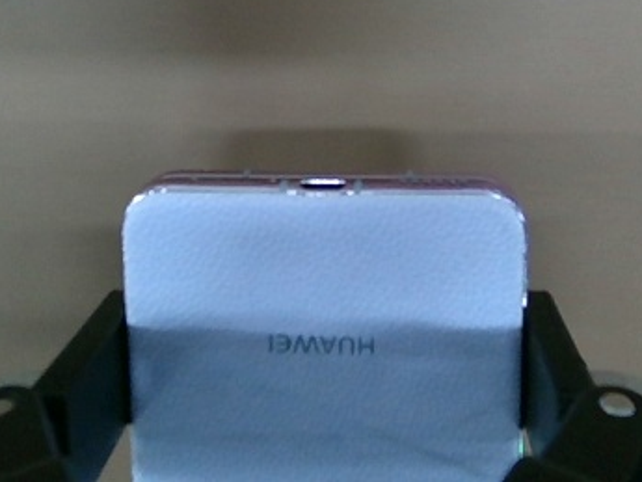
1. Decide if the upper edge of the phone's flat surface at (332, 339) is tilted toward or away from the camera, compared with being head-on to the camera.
toward the camera
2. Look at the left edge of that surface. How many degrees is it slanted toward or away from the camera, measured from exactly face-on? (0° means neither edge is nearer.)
away from the camera by 3 degrees
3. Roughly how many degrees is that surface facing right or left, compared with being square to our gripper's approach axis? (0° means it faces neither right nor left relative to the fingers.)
right by 1 degree
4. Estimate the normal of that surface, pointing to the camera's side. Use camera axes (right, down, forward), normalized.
(-0.06, 0.32, -0.95)
